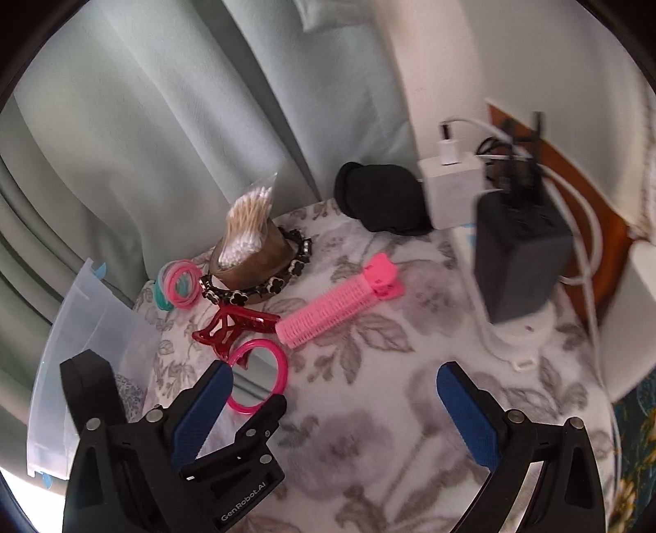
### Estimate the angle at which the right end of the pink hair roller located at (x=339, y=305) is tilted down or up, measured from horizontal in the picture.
30 deg up

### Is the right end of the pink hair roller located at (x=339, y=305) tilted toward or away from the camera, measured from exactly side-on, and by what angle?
5 deg toward the camera

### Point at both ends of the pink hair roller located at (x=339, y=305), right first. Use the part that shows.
(x=398, y=270) and (x=279, y=339)

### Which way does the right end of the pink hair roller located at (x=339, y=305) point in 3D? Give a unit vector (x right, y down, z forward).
[0.86, -0.51, -0.05]

